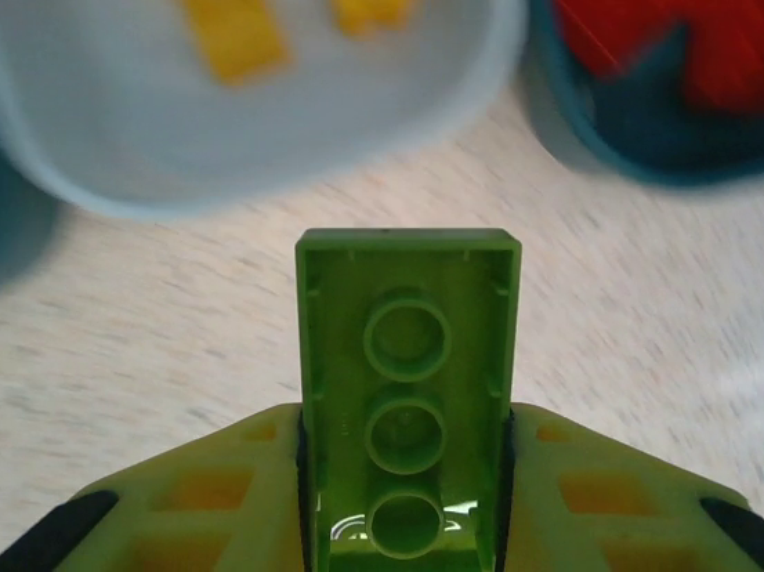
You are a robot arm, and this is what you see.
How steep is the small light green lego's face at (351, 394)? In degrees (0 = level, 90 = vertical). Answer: 11 deg
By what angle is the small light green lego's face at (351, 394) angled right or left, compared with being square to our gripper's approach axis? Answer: right by 3 deg
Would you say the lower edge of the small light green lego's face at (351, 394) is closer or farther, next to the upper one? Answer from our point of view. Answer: farther
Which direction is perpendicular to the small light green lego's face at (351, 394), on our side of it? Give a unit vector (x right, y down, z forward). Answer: (0.01, 0.31, -0.95)
